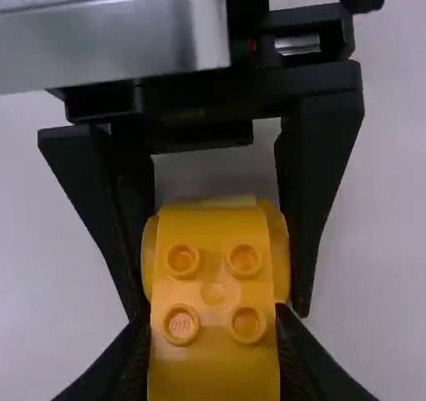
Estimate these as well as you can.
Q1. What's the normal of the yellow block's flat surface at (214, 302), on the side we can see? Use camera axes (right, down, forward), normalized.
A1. [-0.03, -0.40, -0.92]

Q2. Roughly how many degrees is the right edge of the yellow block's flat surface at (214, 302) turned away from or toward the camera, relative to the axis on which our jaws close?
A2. 1 deg toward the camera

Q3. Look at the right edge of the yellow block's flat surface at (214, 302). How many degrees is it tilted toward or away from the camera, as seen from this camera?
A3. 2 deg toward the camera

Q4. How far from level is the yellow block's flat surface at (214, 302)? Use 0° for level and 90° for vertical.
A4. 4 deg

